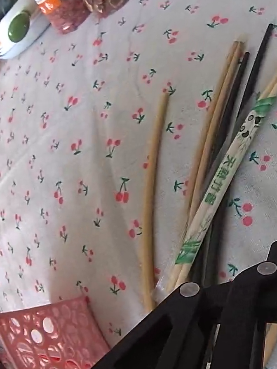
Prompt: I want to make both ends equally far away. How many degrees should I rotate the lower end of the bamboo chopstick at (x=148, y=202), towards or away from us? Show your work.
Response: Ends: lower (x=151, y=312); upper (x=166, y=93)
Axis, upper to lower (right, down, forward): (-0.14, 0.98, -0.12)
Result: Turn it 4° away from us

